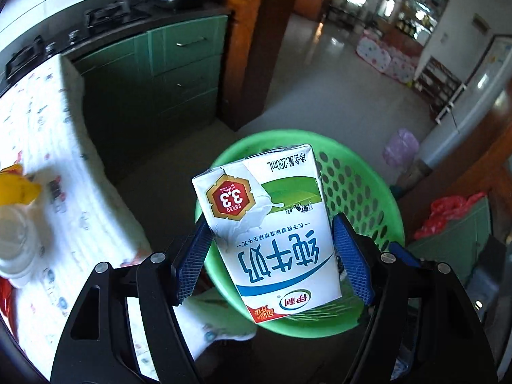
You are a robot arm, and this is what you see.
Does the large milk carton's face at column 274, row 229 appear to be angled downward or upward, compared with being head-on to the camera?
Down.
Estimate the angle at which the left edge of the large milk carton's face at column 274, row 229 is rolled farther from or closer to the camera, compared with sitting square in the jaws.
6 degrees closer.
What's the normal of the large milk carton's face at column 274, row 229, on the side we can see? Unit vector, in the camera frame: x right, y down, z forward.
(0.04, 0.18, -0.98)
